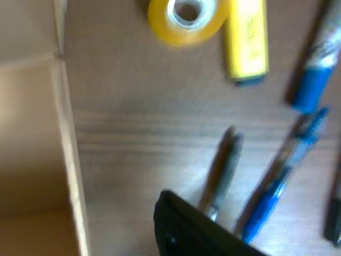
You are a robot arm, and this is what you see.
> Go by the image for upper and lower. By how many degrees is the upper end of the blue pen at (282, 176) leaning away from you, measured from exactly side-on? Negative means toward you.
0
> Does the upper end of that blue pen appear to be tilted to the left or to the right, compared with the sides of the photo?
Right.
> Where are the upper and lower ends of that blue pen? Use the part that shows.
(323, 107) and (243, 241)
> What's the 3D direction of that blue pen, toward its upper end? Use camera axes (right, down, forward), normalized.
[0.46, -0.89, -0.02]
